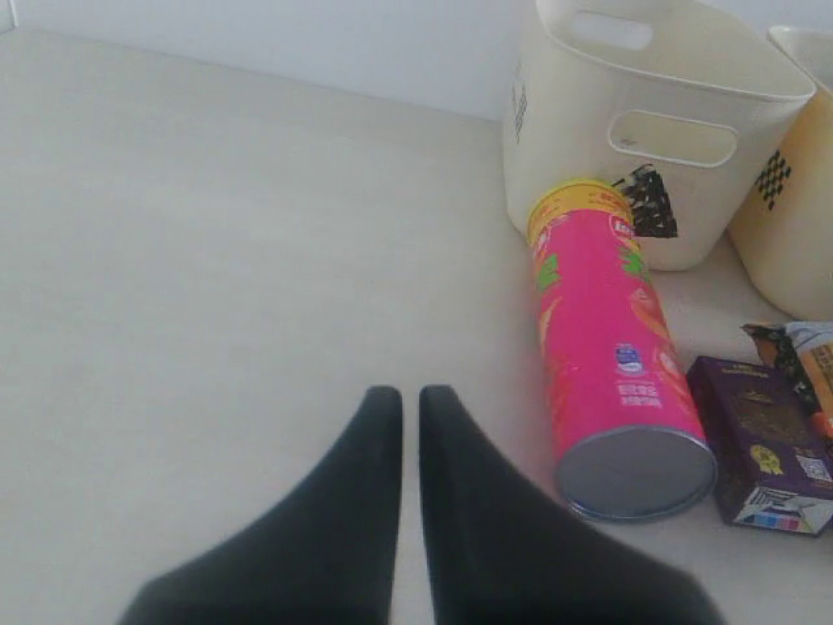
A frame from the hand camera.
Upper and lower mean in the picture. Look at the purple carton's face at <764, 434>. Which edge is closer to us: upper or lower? The lower edge
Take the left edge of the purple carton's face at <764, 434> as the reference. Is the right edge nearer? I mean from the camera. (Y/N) N
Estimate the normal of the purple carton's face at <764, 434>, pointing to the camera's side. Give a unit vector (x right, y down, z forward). (0.18, -0.76, -0.62)
